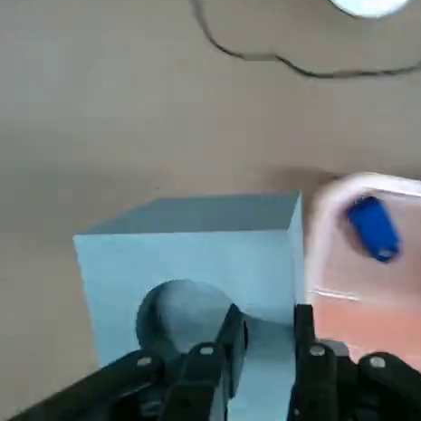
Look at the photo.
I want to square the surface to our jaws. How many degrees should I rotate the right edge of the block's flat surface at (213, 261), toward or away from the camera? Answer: Turn it away from the camera by 4°
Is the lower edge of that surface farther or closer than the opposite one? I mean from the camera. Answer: Farther
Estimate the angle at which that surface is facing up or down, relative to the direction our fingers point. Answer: Down by 5°
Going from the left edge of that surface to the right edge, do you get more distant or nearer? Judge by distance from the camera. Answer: Nearer
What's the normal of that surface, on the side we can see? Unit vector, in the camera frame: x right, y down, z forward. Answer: (-0.31, 0.21, -0.93)
